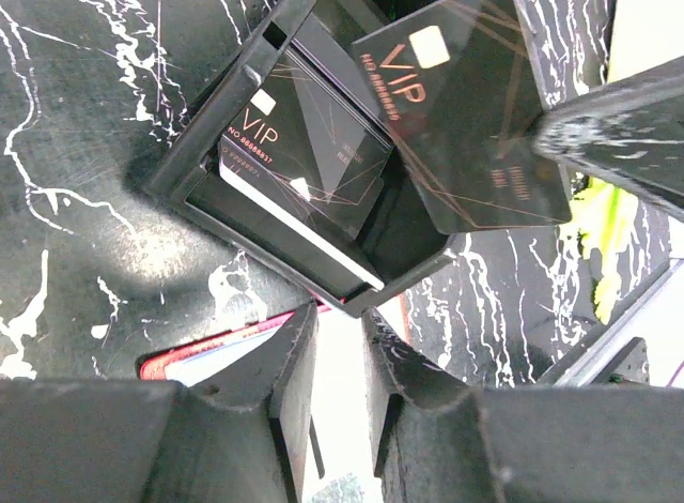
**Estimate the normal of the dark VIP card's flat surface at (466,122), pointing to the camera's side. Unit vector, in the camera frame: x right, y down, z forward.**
[-0.44, 0.70, -0.56]

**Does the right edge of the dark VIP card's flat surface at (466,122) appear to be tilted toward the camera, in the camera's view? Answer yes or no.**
yes

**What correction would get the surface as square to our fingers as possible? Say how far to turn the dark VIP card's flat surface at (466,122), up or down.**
turn it 4° up

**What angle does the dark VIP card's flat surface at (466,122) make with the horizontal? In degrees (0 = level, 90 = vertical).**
77°

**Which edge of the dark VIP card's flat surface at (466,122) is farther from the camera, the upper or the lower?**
the lower edge

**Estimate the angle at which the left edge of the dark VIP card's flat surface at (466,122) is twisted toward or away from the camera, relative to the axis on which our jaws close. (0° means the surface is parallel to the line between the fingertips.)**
25° away from the camera

